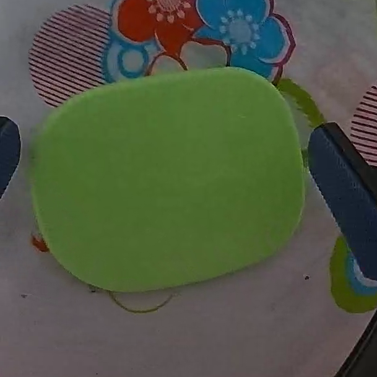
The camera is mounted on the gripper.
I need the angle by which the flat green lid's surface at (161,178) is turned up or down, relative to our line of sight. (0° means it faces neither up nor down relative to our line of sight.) Down by 8 degrees.
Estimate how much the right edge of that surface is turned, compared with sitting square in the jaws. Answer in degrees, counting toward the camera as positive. -6
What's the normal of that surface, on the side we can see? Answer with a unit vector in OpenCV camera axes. [0.19, 0.17, -0.97]
